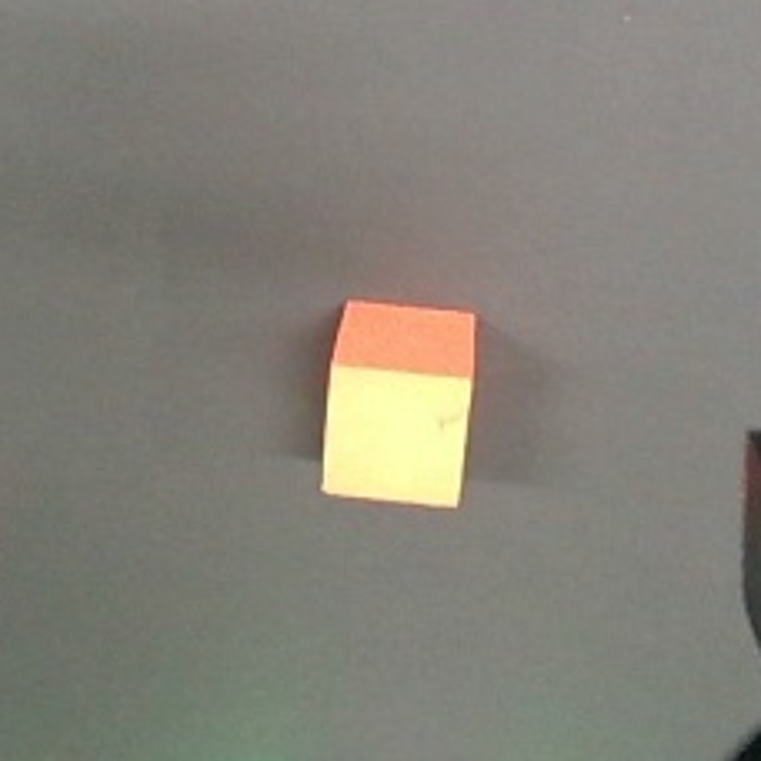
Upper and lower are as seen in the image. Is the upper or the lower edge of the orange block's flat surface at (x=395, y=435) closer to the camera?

Upper.

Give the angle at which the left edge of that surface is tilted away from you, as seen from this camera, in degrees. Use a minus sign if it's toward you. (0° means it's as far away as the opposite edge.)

5

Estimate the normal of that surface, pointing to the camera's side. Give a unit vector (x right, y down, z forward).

[-0.08, 0.45, -0.89]

